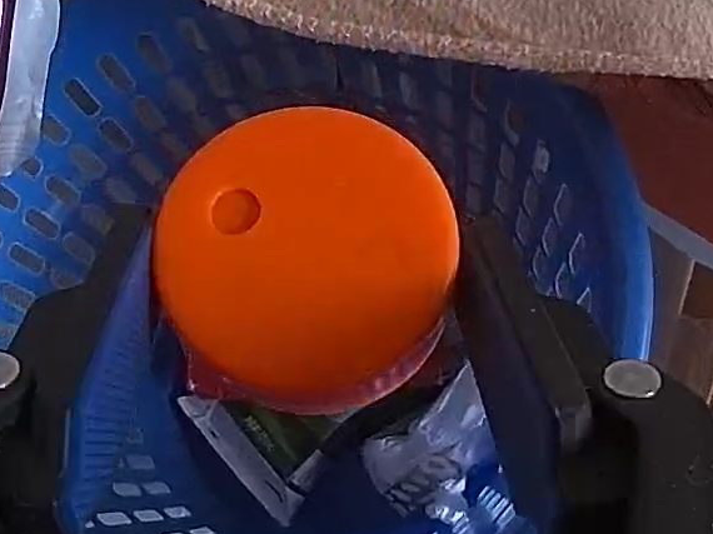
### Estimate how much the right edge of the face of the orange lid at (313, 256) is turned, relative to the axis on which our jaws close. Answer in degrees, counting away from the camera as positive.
-7

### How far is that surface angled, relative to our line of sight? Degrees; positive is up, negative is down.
14

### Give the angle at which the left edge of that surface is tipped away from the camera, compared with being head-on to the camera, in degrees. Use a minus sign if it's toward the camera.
6

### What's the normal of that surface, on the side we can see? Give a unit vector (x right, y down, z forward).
(-0.05, -0.22, -0.97)

